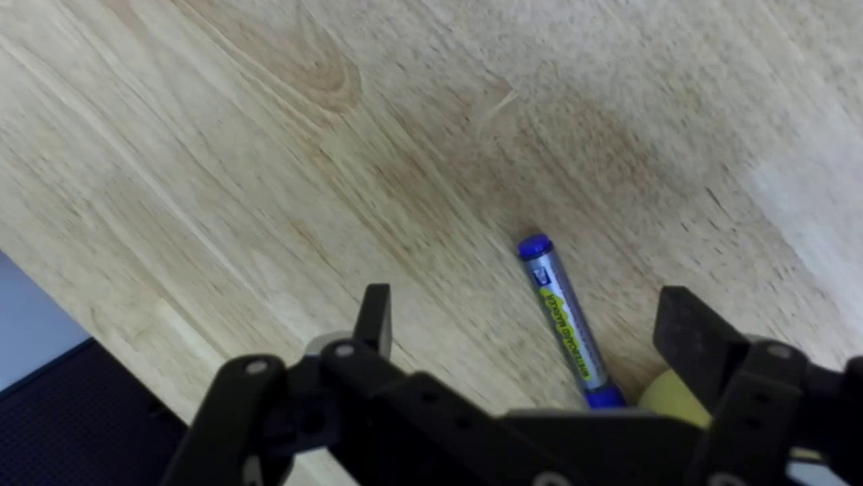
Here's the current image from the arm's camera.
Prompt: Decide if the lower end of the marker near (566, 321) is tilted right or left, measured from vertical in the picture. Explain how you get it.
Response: Ends: lower (608, 412); upper (529, 237)
Result: Right

